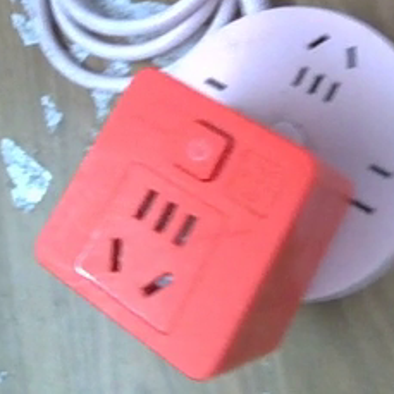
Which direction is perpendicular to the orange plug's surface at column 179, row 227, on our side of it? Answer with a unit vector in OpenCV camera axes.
(-0.35, -0.09, -0.93)
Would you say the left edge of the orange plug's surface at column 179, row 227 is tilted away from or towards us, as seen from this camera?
Away from us
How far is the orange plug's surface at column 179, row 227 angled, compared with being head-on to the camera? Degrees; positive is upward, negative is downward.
3
